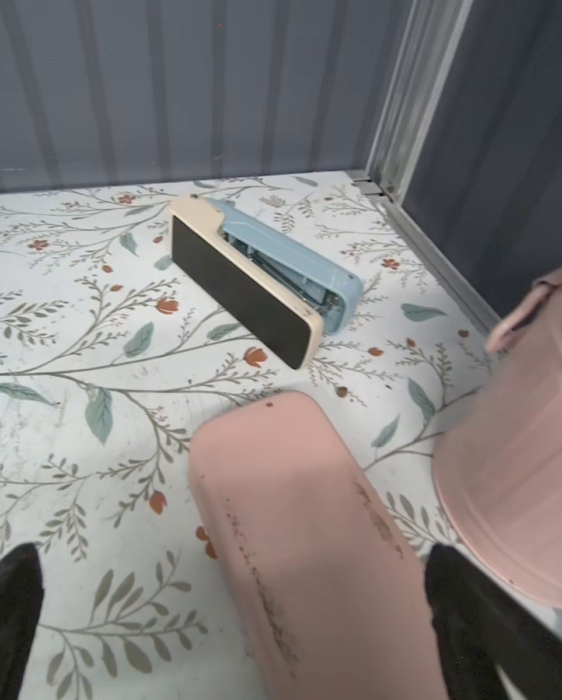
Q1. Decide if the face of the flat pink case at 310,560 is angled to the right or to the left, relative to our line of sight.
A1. Right

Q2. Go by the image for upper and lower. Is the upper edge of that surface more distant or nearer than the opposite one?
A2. More distant

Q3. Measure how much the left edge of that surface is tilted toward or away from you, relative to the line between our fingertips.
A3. Toward by 1°

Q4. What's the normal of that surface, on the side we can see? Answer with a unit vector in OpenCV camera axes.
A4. [0.10, -0.67, -0.74]

